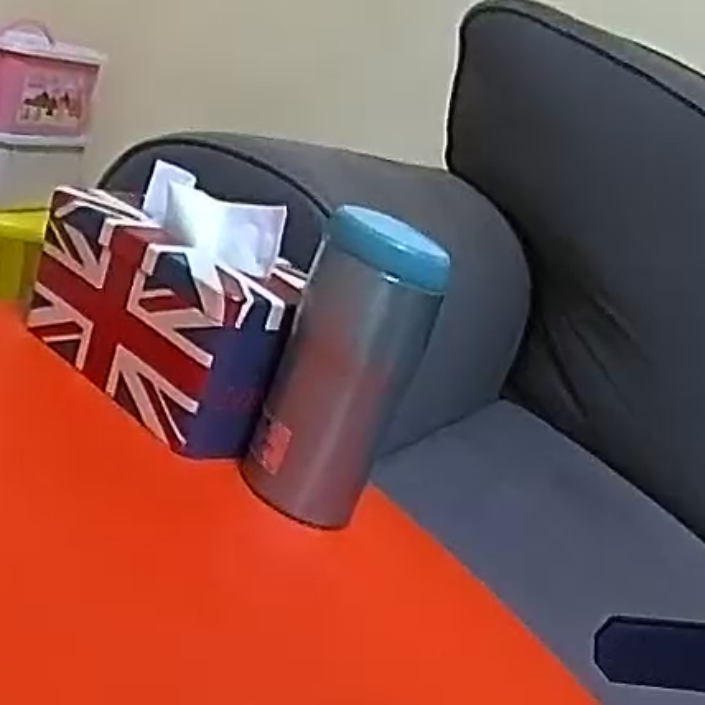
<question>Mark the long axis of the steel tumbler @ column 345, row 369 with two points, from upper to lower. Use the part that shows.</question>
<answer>column 398, row 220 and column 285, row 516</answer>
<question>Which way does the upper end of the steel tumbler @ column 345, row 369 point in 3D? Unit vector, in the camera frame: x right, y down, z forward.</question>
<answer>[0.38, -0.89, -0.26]</answer>
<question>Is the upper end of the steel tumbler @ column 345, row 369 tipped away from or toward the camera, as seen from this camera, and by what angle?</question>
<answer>Toward the camera by 17 degrees.</answer>
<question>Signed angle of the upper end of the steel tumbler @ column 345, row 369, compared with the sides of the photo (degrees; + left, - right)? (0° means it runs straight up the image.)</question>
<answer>-21</answer>
